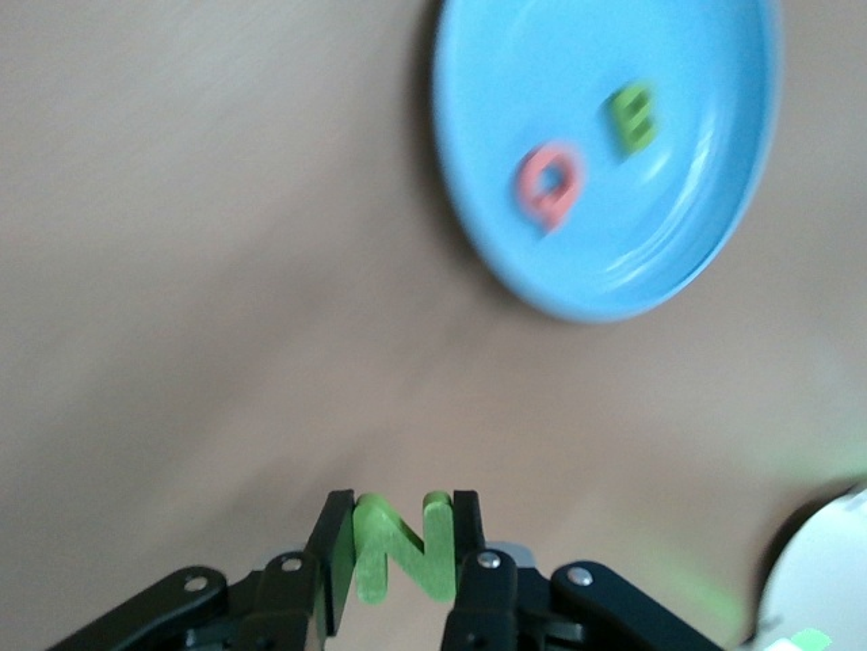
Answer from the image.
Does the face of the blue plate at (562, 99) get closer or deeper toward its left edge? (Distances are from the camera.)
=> Closer.
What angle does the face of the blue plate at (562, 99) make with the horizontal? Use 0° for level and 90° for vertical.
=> 1 degree.
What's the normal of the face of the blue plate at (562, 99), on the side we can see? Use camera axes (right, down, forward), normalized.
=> [0.43, 0.20, -0.88]
